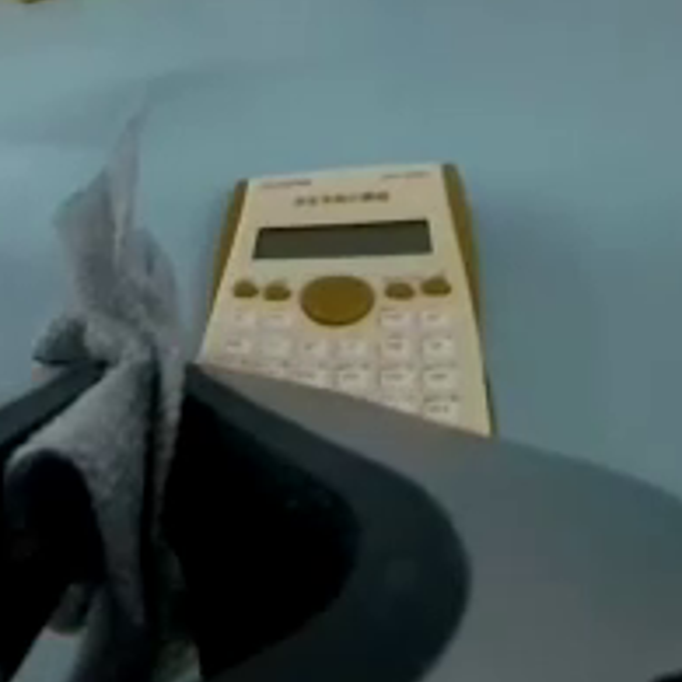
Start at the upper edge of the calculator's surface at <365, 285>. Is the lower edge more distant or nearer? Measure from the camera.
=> Nearer.
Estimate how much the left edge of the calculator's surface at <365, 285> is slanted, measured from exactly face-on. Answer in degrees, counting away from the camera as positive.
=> 5
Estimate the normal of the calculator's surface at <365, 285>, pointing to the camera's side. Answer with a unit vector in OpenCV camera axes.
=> [-0.08, -0.55, -0.83]
